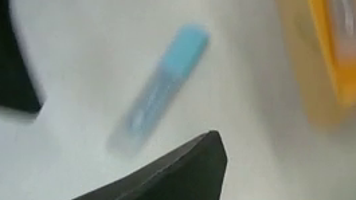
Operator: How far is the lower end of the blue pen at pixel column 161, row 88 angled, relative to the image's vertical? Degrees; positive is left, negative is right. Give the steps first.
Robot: Ends: lower column 121, row 152; upper column 199, row 27
Result: 32
